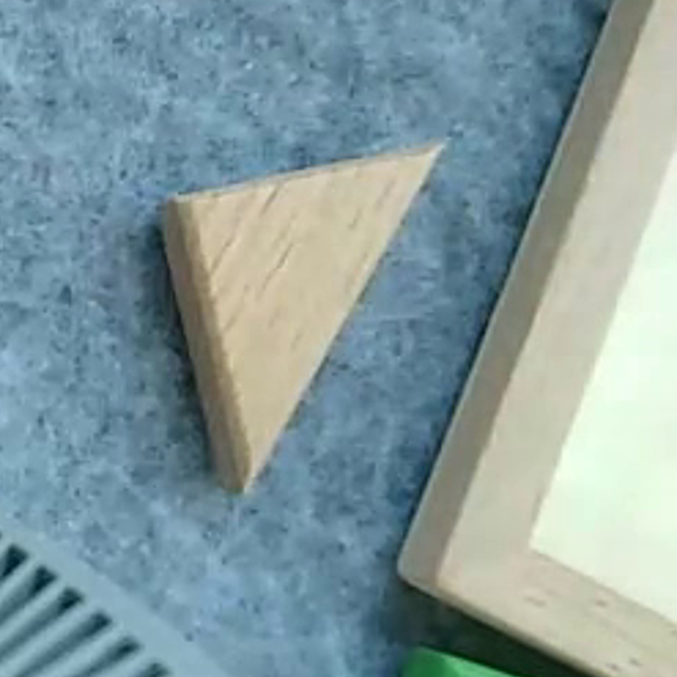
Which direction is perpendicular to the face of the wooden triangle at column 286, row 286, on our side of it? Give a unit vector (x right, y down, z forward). (0.49, -0.06, -0.87)
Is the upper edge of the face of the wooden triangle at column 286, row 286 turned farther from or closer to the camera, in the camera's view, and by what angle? farther from the camera by 6°
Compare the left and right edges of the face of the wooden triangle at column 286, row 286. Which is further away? the right edge
